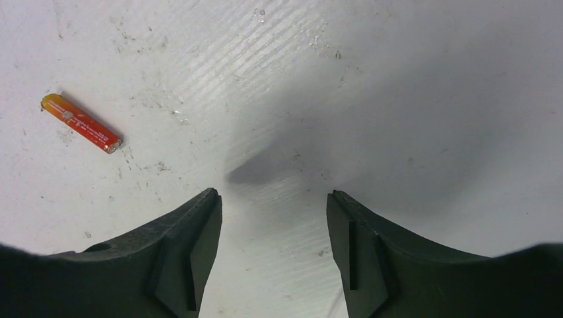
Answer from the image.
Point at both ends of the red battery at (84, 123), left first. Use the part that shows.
(44, 96) and (118, 148)

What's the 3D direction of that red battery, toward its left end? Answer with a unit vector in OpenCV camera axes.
[-0.79, -0.60, -0.12]

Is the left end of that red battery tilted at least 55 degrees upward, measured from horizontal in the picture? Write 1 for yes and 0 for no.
0

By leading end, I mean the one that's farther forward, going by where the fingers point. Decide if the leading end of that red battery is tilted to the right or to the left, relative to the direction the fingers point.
Left

